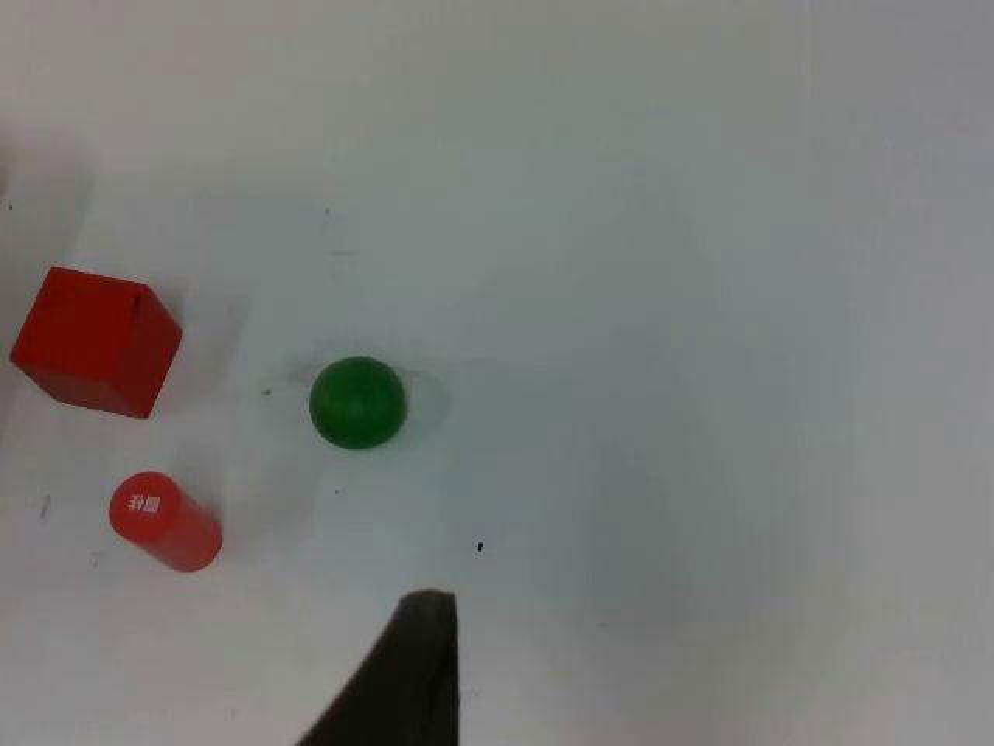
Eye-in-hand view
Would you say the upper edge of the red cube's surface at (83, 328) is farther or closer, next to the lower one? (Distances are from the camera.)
Farther

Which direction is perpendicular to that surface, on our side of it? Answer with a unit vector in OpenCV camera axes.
[0.00, -0.39, -0.92]

